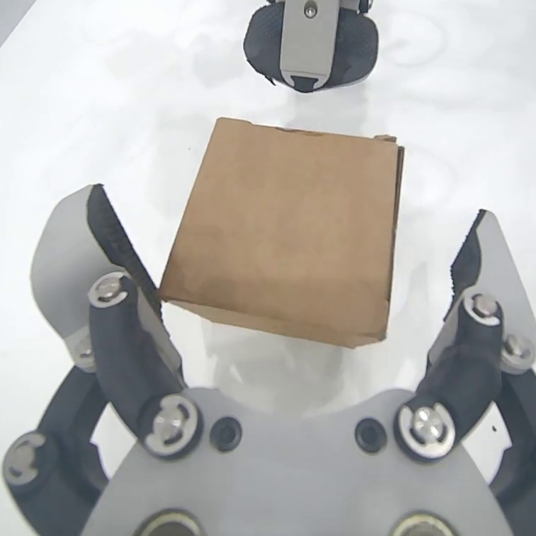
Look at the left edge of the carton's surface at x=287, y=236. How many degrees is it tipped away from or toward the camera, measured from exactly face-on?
4 degrees away.
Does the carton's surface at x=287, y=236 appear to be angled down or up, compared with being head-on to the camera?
Up.
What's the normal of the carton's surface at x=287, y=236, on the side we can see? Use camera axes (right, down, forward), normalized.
(-0.11, -0.22, -0.97)
